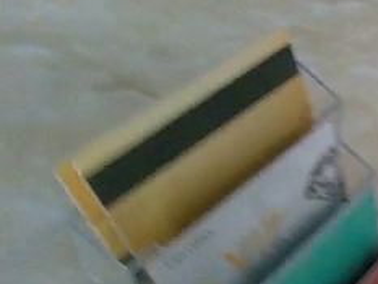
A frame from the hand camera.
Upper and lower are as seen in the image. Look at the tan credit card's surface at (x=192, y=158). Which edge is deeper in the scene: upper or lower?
The lower edge

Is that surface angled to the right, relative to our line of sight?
Yes

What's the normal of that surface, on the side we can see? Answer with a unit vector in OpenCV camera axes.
x=0.60, y=0.16, z=-0.78

